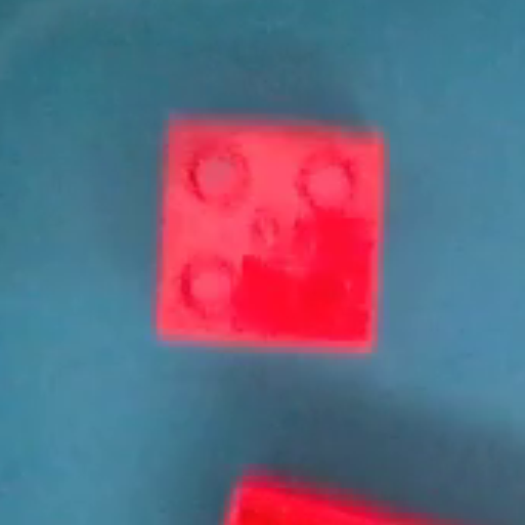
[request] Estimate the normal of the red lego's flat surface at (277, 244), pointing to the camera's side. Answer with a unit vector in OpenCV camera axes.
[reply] [-0.02, 0.08, -1.00]
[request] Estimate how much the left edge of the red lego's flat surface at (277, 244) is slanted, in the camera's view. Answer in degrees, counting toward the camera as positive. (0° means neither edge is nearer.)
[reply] 0
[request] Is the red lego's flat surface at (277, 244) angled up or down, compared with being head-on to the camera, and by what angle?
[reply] 4 deg down
